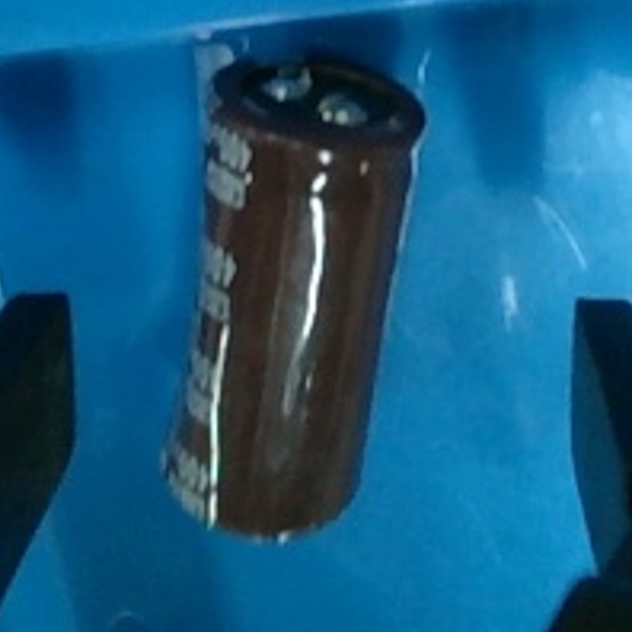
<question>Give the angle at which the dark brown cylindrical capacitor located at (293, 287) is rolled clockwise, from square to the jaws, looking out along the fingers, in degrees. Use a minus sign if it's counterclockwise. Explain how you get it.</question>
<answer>Ends: lower (260, 536); upper (322, 60)
Axis, upper to lower (right, down, forward): [-0.11, 0.85, 0.51]
Fingers: [0.06, -0.38, 0.92]
Result: 9</answer>
